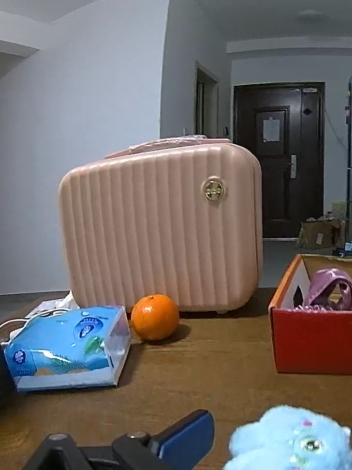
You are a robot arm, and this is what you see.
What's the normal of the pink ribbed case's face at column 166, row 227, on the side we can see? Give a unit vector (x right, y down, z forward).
x=-0.33, y=0.18, z=-0.93

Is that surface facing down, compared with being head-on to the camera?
yes

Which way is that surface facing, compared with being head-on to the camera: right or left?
left

